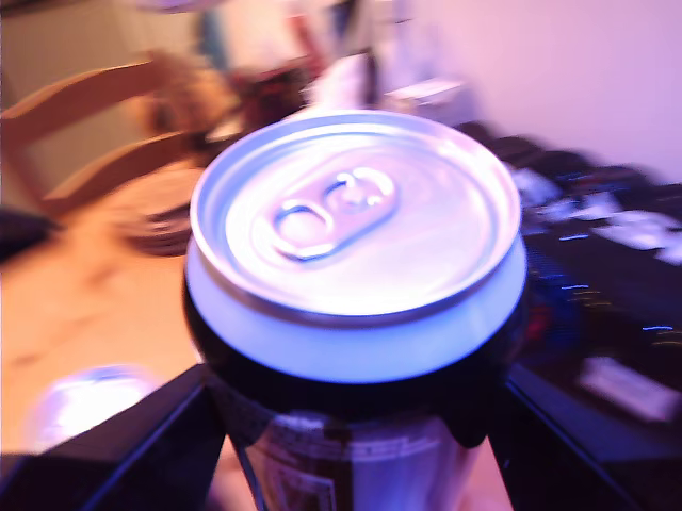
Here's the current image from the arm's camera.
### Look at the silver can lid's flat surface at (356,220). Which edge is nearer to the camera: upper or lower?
the lower edge

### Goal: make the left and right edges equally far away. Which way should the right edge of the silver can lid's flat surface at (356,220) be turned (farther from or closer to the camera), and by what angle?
turn it 2 degrees farther from the camera

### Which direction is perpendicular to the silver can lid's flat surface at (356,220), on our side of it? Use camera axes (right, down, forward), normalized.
(-0.05, -0.67, -0.74)

